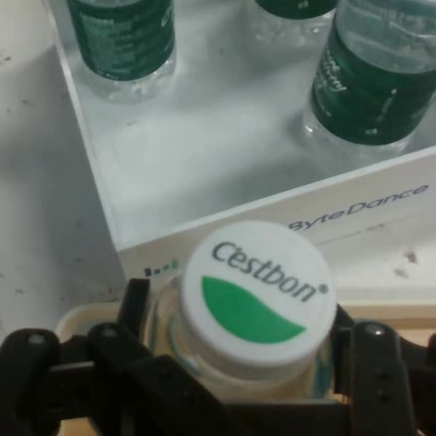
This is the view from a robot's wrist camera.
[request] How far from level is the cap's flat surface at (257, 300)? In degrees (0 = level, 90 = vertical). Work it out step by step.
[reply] Normal (right, down, forward): x=0.06, y=-0.62, z=-0.78
Up: x=0.01, y=-0.39, z=-0.92
Result: 16 degrees
